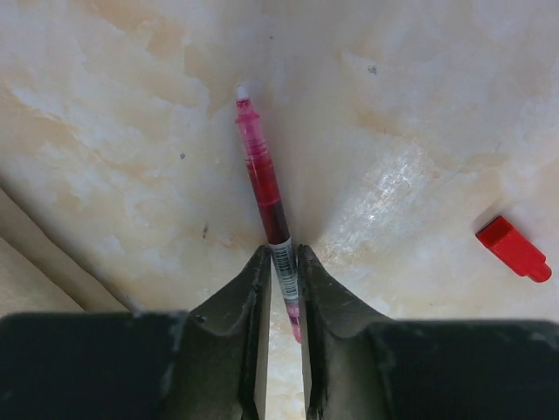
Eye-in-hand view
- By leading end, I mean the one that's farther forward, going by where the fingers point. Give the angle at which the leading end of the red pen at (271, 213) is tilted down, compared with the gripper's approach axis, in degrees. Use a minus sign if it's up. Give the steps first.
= Ends: upper (239, 85); lower (304, 341)
Axis, lower to upper (right, down, forward): [-0.21, -0.88, -0.43]
Fingers: [0.02, -0.76, 0.65]
Result: -67
